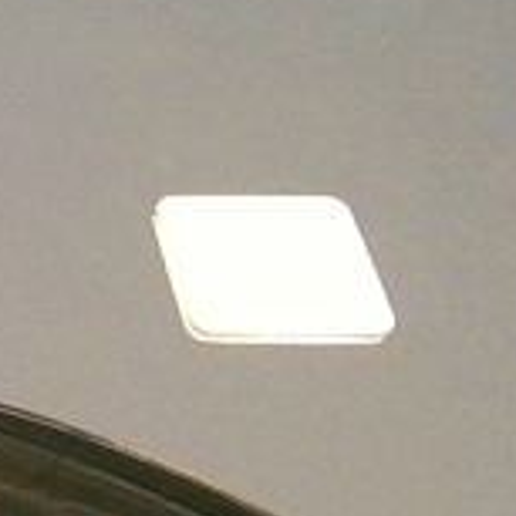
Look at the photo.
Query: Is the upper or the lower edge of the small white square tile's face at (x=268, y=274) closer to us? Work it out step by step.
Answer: Normal (right, down, forward): (0.31, -0.76, -0.57)
Result: The lower edge.
